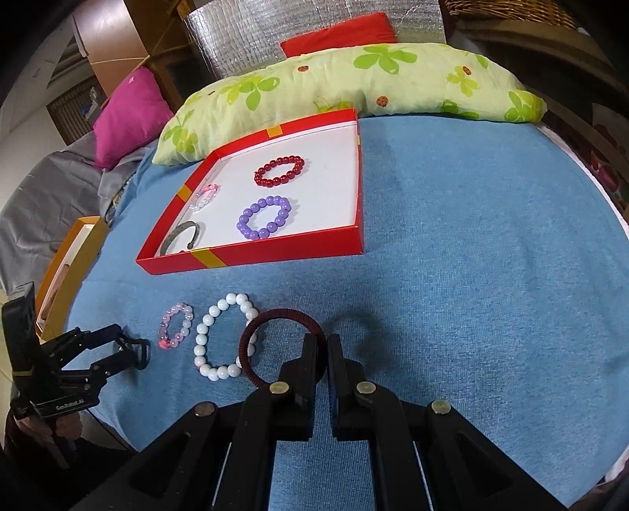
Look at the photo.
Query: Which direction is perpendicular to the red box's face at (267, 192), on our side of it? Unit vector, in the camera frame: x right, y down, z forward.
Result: (-0.29, -0.60, -0.75)
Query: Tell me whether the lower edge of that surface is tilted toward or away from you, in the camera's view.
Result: toward
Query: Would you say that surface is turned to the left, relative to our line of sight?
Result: yes
